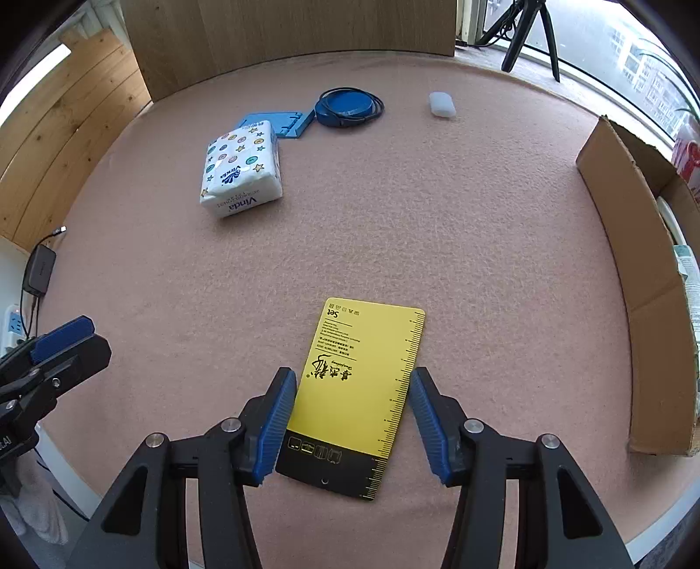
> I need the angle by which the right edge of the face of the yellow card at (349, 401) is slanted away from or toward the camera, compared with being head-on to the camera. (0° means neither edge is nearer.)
Toward by 4 degrees
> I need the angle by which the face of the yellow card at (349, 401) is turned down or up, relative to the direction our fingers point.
Up by 33 degrees
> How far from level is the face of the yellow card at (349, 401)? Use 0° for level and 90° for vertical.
2 degrees
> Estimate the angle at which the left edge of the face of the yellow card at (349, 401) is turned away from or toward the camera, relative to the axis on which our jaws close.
Away by 4 degrees
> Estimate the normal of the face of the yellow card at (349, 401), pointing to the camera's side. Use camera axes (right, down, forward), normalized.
(-0.07, -0.37, -0.93)
